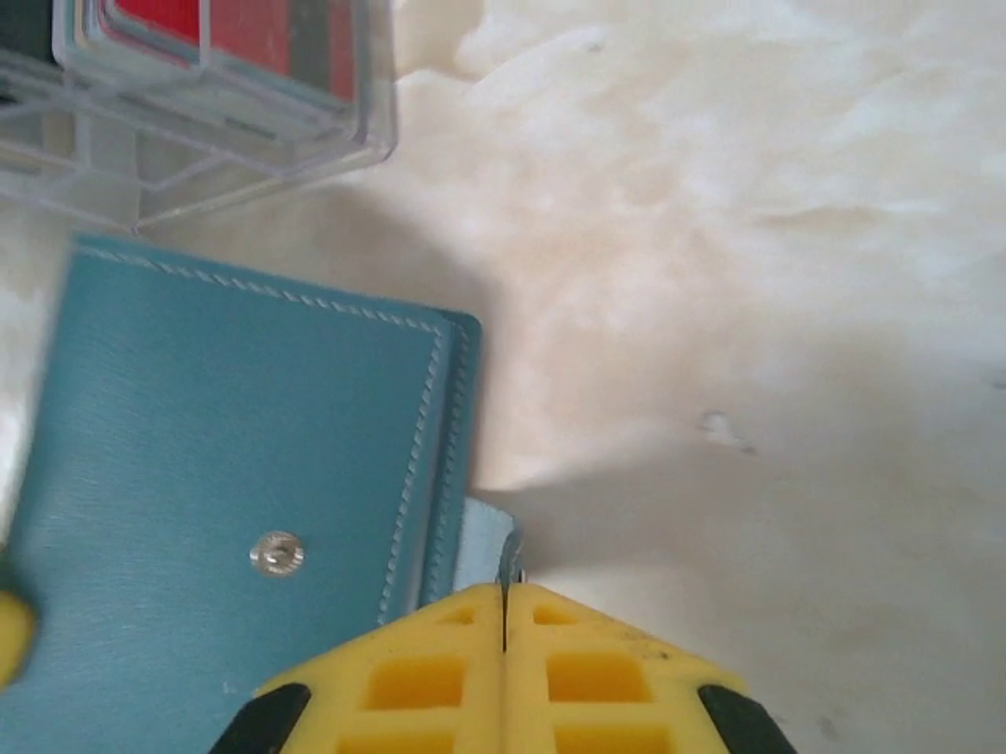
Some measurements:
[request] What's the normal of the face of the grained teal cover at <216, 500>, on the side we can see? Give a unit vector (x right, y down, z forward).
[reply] x=0.25, y=0.02, z=-0.97
